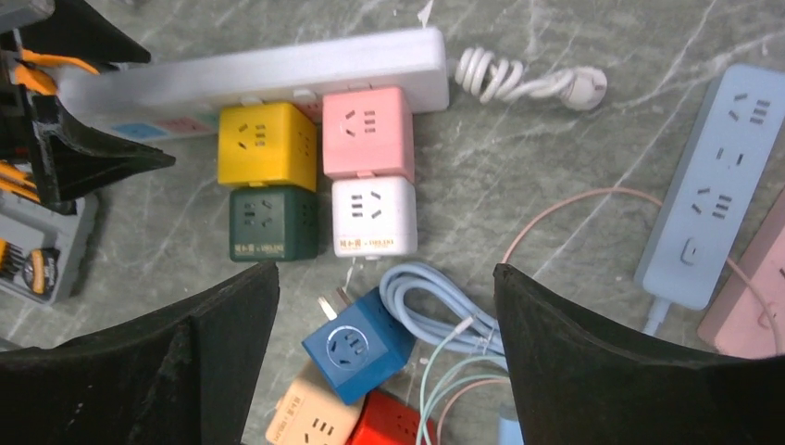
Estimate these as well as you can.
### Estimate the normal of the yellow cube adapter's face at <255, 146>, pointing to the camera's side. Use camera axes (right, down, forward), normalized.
x=-0.21, y=-0.04, z=-0.98

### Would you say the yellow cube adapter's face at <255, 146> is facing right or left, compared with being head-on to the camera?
Left

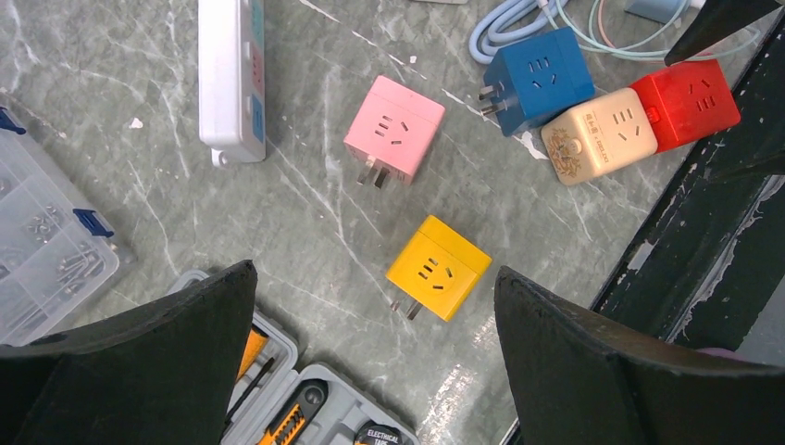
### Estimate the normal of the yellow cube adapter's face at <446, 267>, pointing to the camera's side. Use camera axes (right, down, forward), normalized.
x=-0.01, y=-0.04, z=-1.00

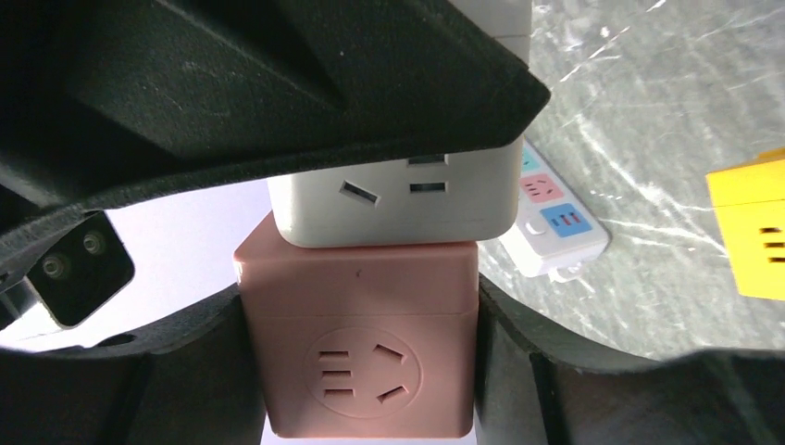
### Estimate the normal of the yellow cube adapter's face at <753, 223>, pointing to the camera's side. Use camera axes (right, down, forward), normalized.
x=-0.95, y=0.26, z=-0.16

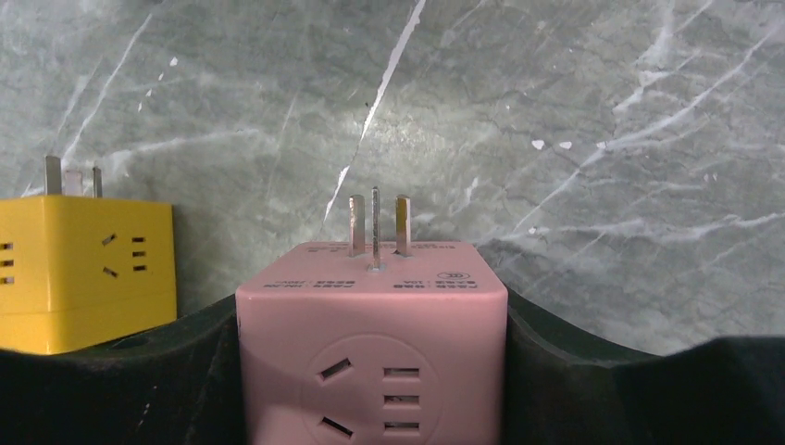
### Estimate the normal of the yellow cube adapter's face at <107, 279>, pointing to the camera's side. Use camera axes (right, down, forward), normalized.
x=0.97, y=-0.06, z=-0.24

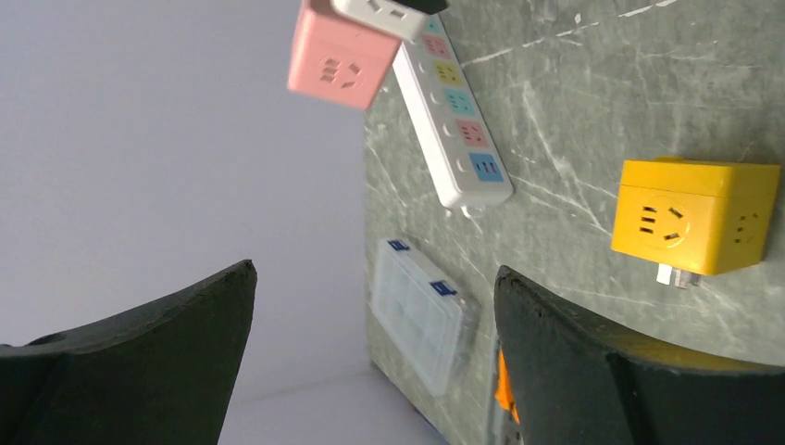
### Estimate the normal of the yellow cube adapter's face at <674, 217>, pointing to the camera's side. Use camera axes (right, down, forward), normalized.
x=-0.89, y=0.07, z=-0.45

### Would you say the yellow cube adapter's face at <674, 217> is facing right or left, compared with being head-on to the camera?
Left

